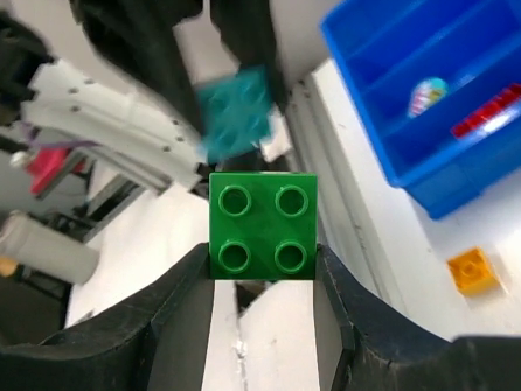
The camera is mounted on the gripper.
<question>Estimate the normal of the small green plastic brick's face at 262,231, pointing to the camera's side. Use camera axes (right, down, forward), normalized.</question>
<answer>(-0.06, 0.05, -1.00)</answer>
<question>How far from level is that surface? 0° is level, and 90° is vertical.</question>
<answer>54°.</answer>
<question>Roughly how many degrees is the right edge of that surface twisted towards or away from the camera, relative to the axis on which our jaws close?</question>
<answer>Towards by 1°.</answer>
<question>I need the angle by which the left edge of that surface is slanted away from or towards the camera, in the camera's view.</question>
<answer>Away by 3°.</answer>
